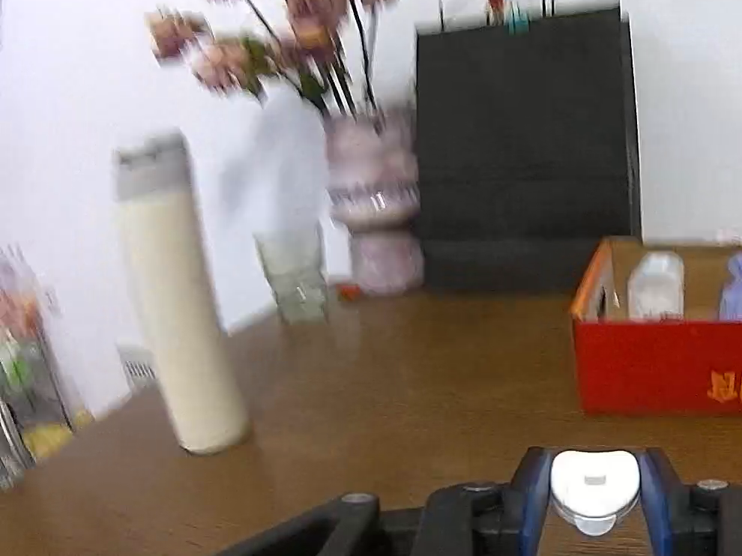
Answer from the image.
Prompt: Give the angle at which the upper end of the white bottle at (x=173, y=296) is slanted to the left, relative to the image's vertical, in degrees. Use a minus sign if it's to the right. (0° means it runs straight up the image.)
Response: 12

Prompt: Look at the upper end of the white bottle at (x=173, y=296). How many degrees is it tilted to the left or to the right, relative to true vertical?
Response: to the right by 2°

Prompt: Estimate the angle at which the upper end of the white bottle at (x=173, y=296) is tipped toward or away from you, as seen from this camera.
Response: toward me by 12°

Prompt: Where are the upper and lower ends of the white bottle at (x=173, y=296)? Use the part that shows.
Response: (x=151, y=137) and (x=217, y=451)

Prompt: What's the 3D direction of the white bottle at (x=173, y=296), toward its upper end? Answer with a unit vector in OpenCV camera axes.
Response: [-0.14, -0.96, -0.24]

